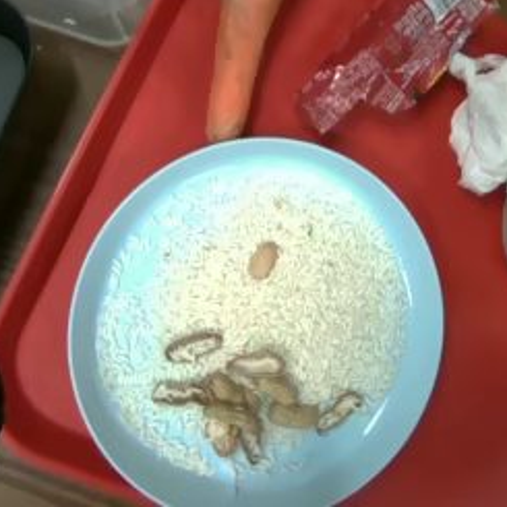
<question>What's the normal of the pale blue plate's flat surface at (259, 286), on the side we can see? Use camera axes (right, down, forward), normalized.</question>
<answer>(0.16, 0.06, -0.98)</answer>
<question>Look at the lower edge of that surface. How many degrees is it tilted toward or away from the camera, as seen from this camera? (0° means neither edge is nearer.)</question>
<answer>6 deg away from the camera</answer>
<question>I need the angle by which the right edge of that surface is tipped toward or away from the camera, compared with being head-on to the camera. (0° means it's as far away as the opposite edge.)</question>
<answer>10 deg away from the camera</answer>
